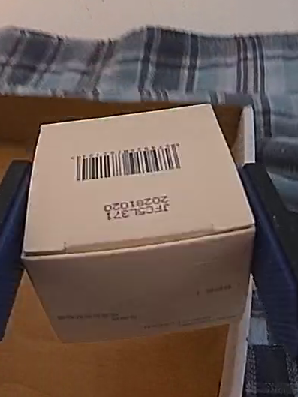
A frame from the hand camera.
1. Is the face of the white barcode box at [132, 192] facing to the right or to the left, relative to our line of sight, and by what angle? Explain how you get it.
Normal (right, down, forward): x=-0.05, y=-0.65, z=-0.76
Result: left by 6 degrees
